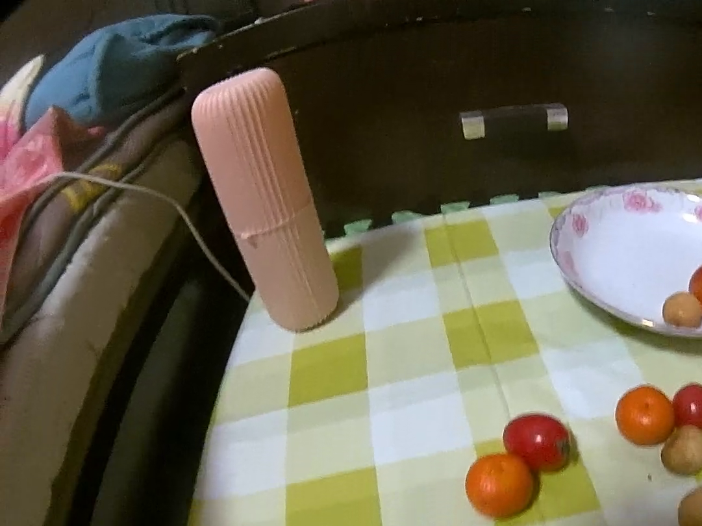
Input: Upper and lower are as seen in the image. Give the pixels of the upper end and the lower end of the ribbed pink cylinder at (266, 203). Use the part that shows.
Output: (232, 76) and (311, 329)
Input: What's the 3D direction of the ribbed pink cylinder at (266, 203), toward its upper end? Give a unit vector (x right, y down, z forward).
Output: [-0.23, -0.82, -0.53]
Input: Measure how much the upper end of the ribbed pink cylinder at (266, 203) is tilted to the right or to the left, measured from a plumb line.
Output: right by 1 degree
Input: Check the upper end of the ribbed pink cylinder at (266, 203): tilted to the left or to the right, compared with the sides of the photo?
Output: left
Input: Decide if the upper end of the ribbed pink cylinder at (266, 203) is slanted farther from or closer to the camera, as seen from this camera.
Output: closer
